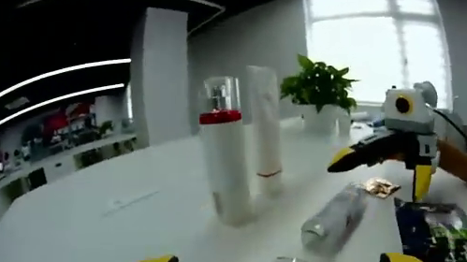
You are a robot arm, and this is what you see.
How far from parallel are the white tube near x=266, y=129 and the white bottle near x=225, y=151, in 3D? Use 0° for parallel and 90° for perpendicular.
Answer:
2°
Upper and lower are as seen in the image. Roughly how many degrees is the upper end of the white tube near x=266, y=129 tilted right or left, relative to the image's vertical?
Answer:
4° left
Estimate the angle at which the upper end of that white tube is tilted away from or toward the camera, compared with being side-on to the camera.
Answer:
5° toward
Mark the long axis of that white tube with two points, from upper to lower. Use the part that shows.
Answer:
x=262, y=64 and x=271, y=195
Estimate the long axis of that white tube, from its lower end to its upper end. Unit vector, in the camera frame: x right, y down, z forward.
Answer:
[-0.09, -0.99, -0.07]
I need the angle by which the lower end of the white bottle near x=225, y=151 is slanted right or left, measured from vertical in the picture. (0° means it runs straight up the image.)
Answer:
8° right
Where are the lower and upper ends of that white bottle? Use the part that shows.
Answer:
x=238, y=224 and x=217, y=77
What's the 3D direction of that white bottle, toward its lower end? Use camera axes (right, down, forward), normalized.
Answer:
[0.13, 0.99, 0.05]
